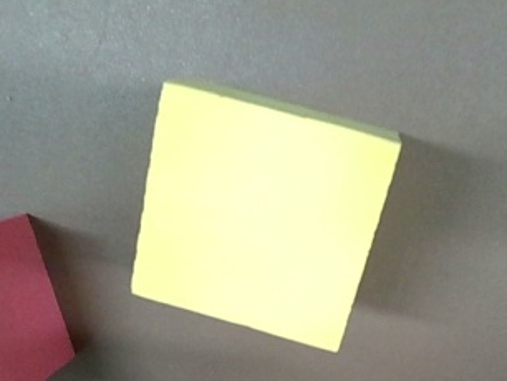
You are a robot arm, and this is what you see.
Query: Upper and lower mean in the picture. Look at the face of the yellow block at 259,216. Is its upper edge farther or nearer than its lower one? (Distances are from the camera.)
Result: nearer
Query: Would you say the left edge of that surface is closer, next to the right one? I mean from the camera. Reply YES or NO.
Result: NO
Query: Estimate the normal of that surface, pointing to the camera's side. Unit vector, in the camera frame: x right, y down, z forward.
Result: (-0.20, 0.13, -0.97)
